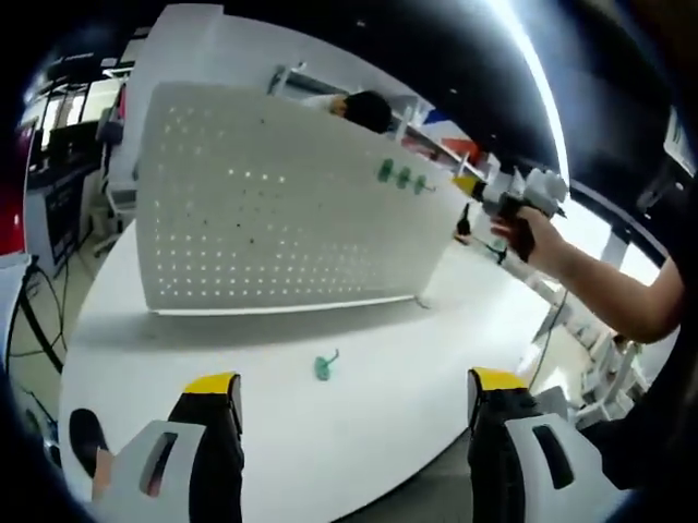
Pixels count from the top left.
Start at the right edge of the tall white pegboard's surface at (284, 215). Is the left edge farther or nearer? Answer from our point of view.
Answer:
nearer
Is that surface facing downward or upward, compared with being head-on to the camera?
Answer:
down
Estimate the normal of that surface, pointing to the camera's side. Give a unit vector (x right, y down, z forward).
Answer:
(0.49, 0.52, -0.70)
